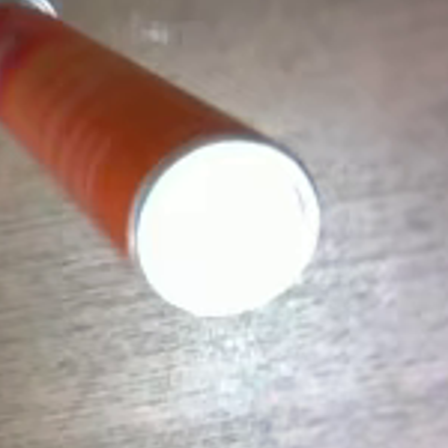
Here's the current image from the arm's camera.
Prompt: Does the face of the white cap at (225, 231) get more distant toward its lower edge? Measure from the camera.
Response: Yes.

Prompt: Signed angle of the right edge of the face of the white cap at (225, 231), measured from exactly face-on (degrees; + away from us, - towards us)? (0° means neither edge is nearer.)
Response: 26

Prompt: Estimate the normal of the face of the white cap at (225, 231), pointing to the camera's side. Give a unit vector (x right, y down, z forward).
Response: (0.40, 0.38, -0.83)

